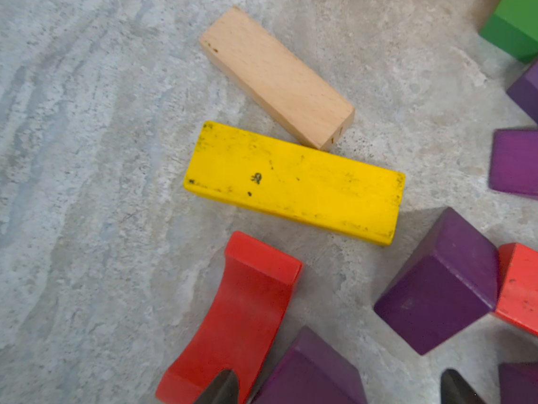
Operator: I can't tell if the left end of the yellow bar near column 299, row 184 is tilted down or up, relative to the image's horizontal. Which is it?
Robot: Up
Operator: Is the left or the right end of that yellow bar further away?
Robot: Left
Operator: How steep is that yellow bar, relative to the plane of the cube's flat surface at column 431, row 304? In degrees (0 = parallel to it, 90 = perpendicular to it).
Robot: 18 degrees
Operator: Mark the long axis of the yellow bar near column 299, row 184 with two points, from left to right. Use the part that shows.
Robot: column 190, row 154 and column 399, row 211
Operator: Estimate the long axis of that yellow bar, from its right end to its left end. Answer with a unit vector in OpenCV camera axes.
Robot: (-0.94, -0.25, 0.23)
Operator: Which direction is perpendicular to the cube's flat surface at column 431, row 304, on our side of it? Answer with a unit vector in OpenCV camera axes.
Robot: (-0.61, 0.40, -0.68)
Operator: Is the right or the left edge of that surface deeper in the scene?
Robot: Left
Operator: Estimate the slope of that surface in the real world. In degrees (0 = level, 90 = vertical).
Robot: 46 degrees
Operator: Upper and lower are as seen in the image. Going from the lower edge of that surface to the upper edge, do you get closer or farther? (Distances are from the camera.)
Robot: Closer
